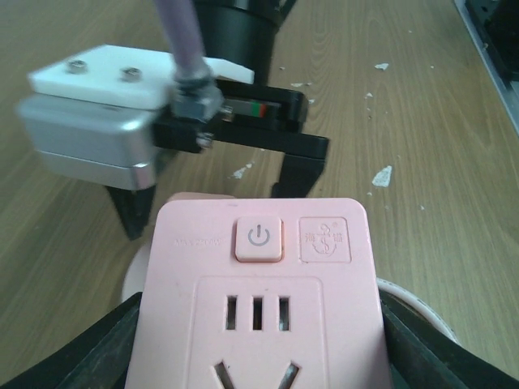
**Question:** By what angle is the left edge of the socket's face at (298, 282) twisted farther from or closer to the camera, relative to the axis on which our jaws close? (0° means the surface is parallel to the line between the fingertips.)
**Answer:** 2 degrees farther

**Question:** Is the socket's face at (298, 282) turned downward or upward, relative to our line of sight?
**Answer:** up

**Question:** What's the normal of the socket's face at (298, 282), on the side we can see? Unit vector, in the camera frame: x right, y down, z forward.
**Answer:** (-0.05, -0.50, -0.86)

